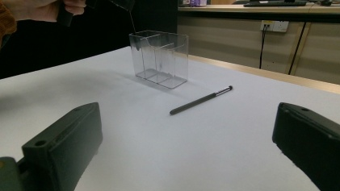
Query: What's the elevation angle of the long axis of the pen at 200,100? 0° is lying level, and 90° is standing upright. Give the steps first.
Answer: Ends: right 232,87; left 169,113
Axis, left to right (right, down, forward): x=0.84, y=-0.30, z=0.46
Up: x=-0.04, y=-0.87, z=-0.49
Result: 0 degrees.
